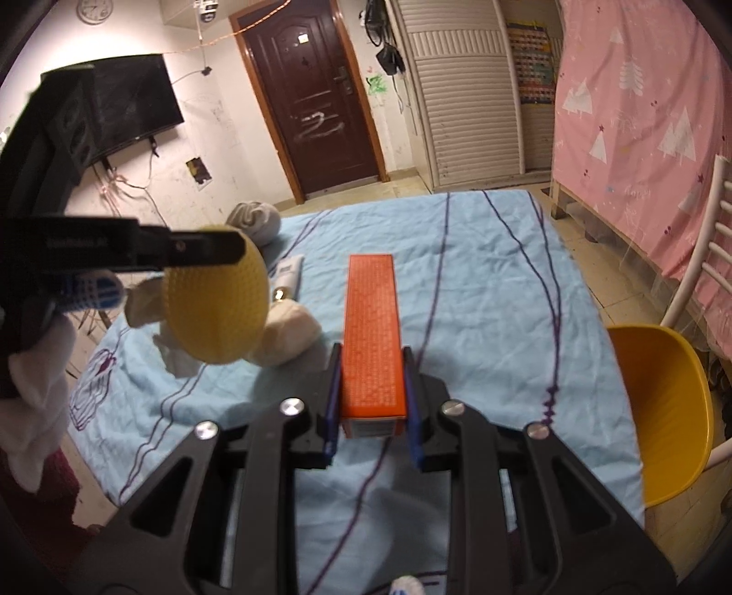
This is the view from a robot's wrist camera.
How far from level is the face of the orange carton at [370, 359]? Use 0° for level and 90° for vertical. 11 deg.
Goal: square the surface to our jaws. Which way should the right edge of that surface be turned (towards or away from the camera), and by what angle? Turn it away from the camera by 3 deg.
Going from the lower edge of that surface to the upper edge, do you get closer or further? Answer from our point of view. Further.
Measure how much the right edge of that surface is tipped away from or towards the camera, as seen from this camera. Towards by 4 deg.
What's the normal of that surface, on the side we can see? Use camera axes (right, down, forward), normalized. [-0.06, -0.71, -0.70]
